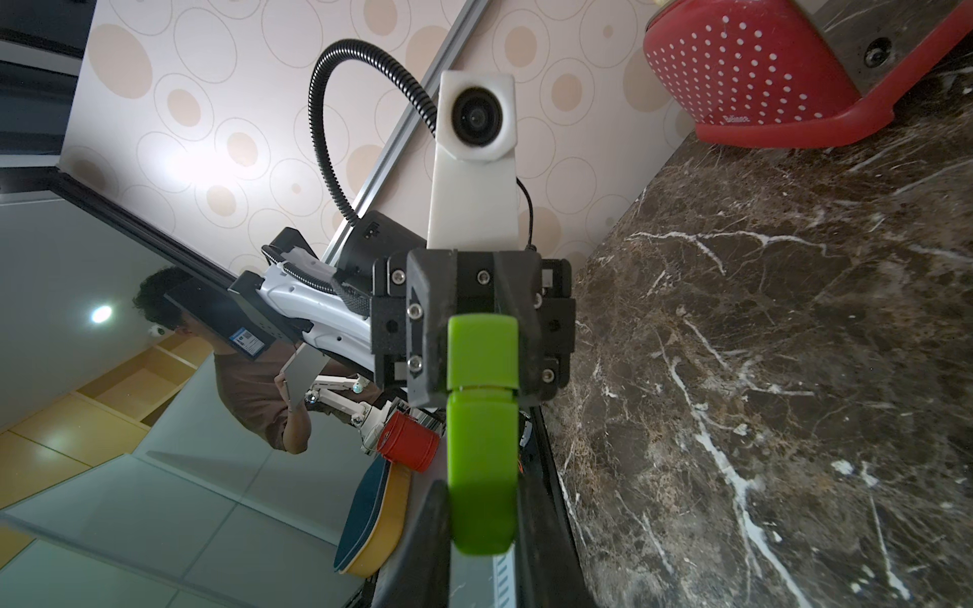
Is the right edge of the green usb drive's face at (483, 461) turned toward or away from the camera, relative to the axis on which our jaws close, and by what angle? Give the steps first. Normal (right, down, forward): x=0.05, y=0.06, z=-1.00
Line between the fingertips: x=1.00, y=0.01, z=0.00
Result: 3° away
